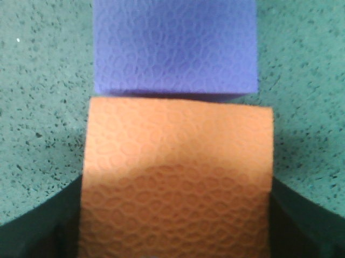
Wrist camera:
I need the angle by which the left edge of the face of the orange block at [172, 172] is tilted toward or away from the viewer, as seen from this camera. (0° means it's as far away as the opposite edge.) Toward by 6 degrees.
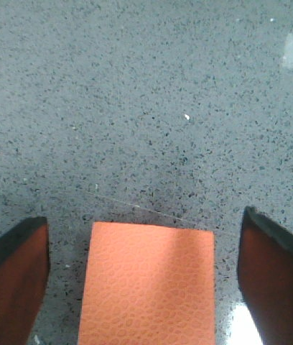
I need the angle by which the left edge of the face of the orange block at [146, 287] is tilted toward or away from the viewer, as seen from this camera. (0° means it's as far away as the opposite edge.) Toward by 2 degrees.
